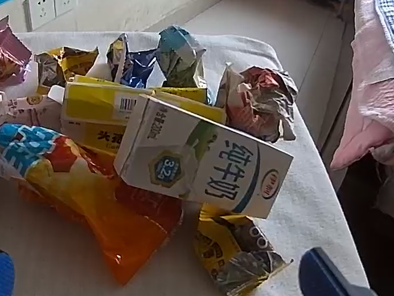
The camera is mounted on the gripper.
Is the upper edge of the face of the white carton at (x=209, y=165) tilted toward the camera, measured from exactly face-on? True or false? true
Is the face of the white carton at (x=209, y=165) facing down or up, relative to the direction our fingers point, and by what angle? down by 1°
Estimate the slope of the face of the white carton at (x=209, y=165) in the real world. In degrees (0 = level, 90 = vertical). 60°
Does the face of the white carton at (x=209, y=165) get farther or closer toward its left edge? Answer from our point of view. closer
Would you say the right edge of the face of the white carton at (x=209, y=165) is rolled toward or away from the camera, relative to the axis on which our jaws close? away from the camera
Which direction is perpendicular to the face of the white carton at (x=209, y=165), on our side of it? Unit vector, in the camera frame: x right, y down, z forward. x=0.39, y=0.25, z=-0.89
